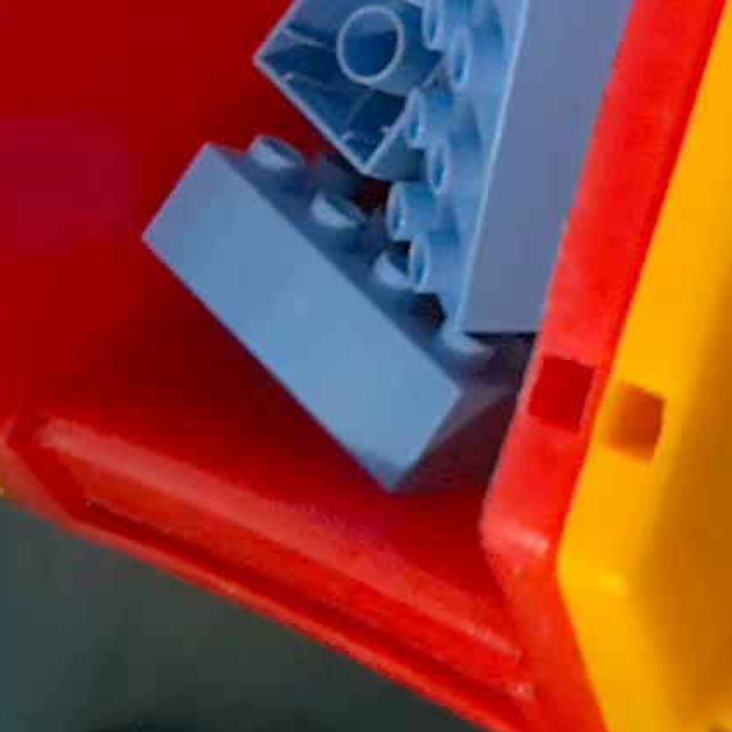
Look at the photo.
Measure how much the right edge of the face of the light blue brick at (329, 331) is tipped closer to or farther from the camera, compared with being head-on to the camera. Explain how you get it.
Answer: Normal (right, down, forward): [-0.60, 0.01, -0.80]
Result: 38 deg closer
